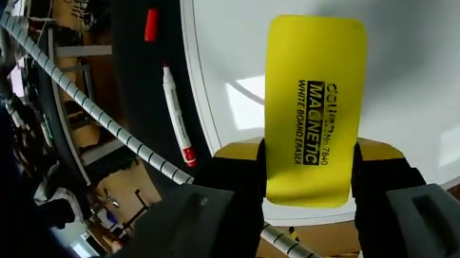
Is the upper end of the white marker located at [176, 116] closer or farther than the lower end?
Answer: closer
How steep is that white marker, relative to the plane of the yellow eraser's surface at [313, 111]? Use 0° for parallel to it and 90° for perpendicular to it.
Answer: 7 deg
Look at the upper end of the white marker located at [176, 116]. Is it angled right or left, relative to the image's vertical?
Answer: left
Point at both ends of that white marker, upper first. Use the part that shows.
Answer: [165, 63] and [193, 166]
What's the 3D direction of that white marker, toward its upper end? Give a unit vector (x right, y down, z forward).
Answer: x=-0.22, y=-0.92, z=-0.33
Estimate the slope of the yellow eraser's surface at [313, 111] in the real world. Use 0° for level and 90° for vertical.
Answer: 7 deg
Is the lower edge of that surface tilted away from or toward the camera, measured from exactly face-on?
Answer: away
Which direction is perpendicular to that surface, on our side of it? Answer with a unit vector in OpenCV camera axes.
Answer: x=-0.39, y=0.29, z=-0.87
